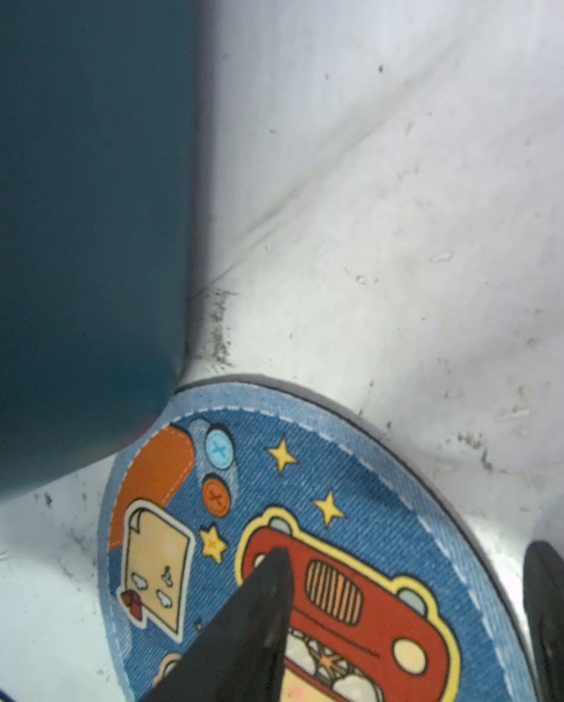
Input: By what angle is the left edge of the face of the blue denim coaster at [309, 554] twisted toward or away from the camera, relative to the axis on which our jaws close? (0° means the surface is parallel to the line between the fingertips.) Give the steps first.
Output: Normal (right, down, forward): (-0.64, 0.12, -0.76)
Line between the fingertips: (0.95, 0.01, -0.30)
Result: Away by 22°.
